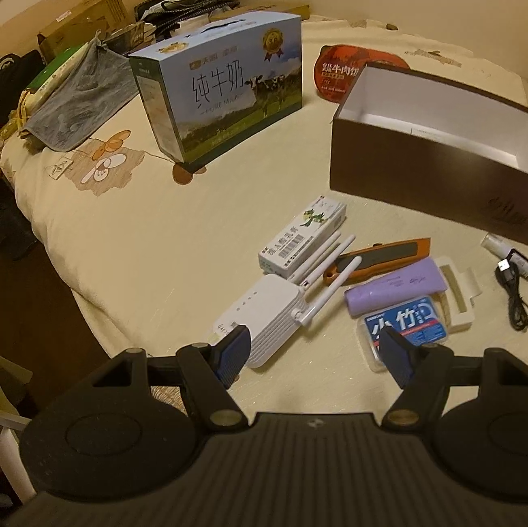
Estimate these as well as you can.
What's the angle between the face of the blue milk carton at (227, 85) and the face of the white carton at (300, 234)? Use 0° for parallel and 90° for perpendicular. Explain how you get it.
Normal (right, down, forward): x=0.69, y=0.54, z=-0.47
Other normal: x=-0.12, y=-0.62, z=-0.77
Result: 87 deg
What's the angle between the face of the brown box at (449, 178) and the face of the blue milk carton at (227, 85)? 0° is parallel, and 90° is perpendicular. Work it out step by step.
Normal (right, down, forward): x=-0.38, y=0.81, z=-0.44
Other normal: x=0.69, y=0.54, z=-0.47
Result: 67 deg
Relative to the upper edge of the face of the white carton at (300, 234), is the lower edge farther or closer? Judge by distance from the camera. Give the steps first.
Normal (right, down, forward): x=-0.12, y=-0.62, z=-0.77
Result: closer
